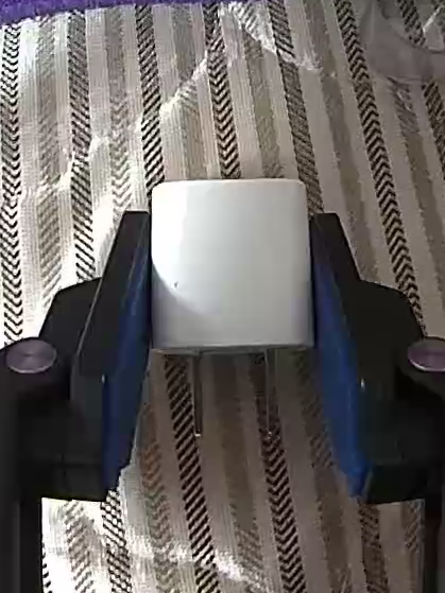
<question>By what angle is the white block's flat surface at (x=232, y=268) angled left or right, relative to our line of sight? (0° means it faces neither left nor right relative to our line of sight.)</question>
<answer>right by 3 deg</answer>
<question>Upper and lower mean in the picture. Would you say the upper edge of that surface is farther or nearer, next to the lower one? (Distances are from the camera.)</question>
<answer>farther</answer>
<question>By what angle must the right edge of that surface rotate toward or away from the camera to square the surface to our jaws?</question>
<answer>turn it toward the camera by 1 deg</answer>
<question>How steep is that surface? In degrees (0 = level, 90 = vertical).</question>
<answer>2 deg</answer>
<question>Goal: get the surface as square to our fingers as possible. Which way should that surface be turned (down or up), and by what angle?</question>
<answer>turn it down by 42 deg</answer>
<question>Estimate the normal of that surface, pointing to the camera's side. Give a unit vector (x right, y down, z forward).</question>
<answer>[0.03, -0.12, -0.99]</answer>
